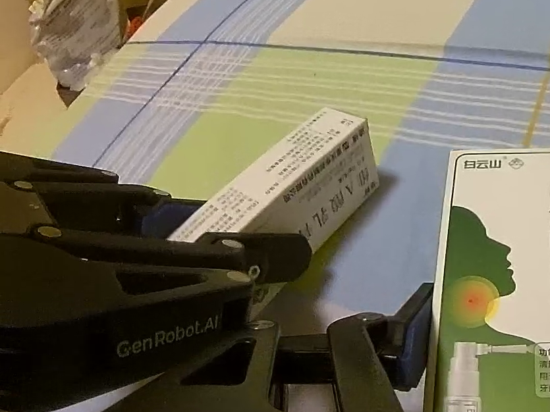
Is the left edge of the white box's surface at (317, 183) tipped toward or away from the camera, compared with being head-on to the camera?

toward the camera

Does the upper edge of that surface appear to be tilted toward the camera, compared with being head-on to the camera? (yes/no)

yes

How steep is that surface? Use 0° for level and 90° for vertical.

85°

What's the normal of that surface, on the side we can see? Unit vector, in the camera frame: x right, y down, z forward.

x=0.63, y=0.28, z=-0.72

